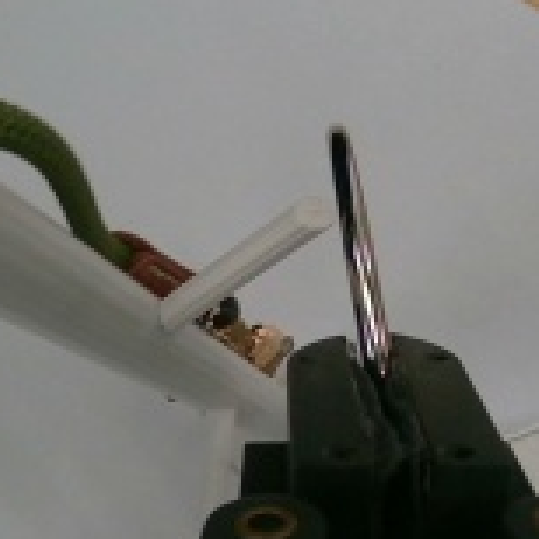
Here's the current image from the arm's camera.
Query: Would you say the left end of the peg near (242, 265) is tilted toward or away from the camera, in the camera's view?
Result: Away.
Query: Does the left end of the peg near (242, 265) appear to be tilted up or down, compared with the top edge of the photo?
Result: Down.
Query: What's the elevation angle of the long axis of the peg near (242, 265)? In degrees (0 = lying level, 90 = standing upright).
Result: 32°.
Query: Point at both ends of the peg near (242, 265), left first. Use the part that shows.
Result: (160, 323) and (324, 207)
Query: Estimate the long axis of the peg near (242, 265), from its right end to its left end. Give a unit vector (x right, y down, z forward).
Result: (-0.63, 0.42, 0.66)
